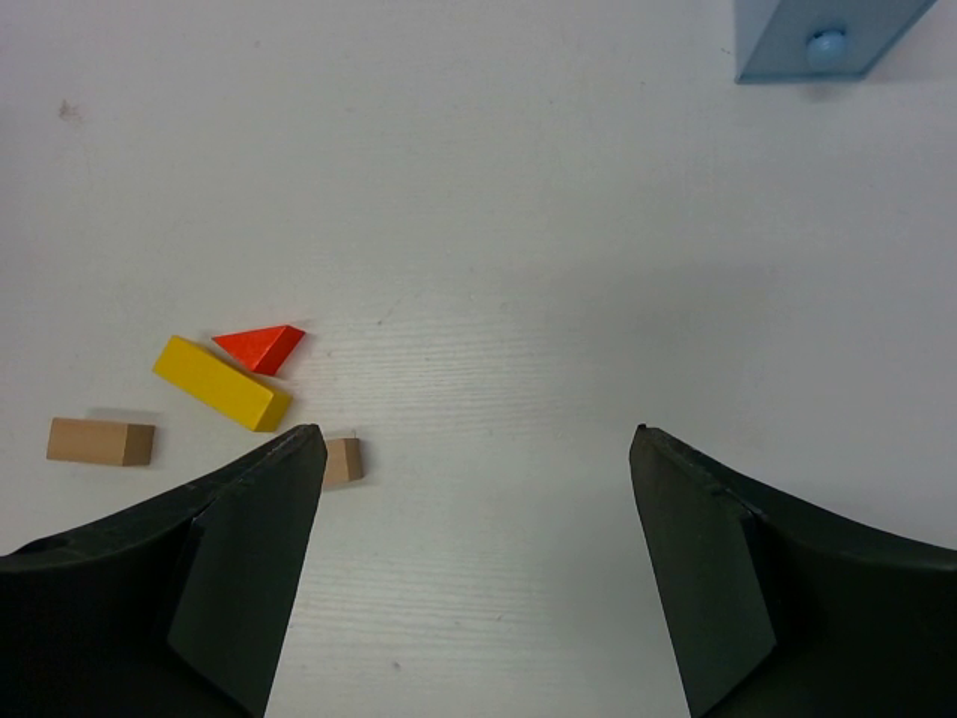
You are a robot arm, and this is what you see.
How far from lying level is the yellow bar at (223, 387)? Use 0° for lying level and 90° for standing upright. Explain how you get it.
Ends: left (161, 352); right (281, 421)
Axis, right to left (right, down, forward): x=-0.88, y=-0.45, z=0.15
Up: x=-0.11, y=-0.13, z=-0.99
Result: 0°.
